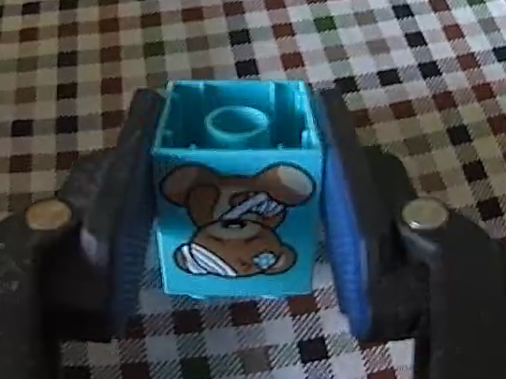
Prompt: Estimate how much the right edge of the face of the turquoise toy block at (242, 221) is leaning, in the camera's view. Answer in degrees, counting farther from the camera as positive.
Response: -2

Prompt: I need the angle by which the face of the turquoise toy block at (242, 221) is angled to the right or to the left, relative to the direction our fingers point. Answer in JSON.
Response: {"direction": "left", "degrees": 3}

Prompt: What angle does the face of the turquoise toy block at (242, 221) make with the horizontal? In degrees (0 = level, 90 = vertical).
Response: 53°

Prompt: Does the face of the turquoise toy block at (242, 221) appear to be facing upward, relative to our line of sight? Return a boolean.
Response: false

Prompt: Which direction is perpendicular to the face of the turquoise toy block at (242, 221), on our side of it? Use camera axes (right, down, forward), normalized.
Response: x=-0.02, y=0.51, z=-0.86

